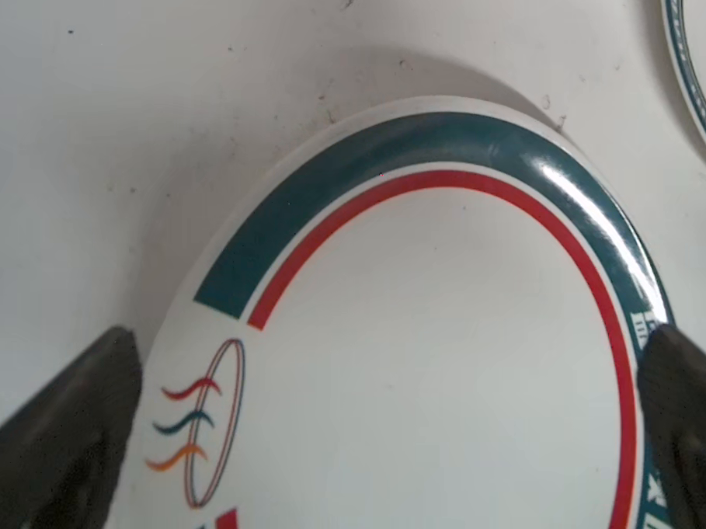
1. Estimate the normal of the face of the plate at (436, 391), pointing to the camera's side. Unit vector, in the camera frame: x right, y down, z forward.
[0.35, 0.11, -0.93]
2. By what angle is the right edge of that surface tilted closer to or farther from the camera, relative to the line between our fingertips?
24 degrees farther
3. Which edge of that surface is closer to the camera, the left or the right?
left
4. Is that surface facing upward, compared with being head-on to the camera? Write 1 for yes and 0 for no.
0
